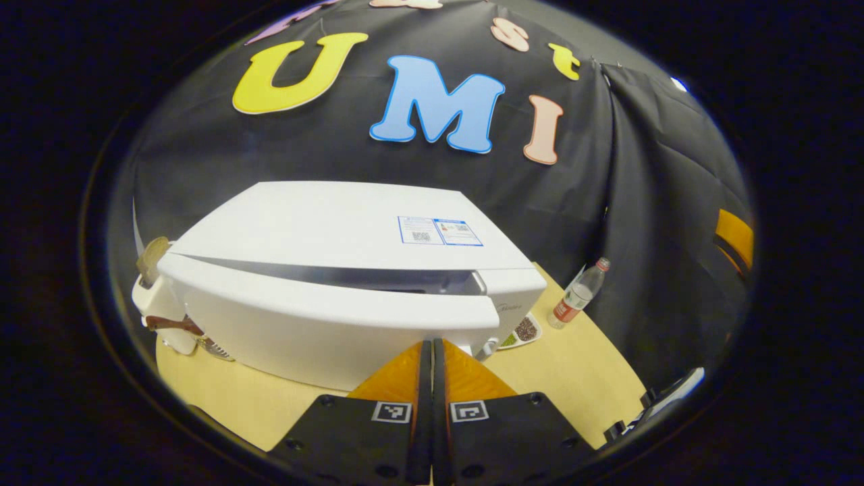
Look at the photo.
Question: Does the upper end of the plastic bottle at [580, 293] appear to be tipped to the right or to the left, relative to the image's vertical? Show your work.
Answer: Ends: upper [606, 258]; lower [551, 326]
Result: right

